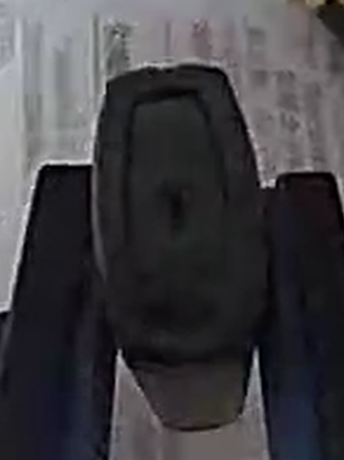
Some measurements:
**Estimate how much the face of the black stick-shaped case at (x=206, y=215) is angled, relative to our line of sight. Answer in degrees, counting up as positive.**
36

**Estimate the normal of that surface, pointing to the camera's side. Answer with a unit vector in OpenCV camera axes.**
[-0.01, -0.57, -0.82]

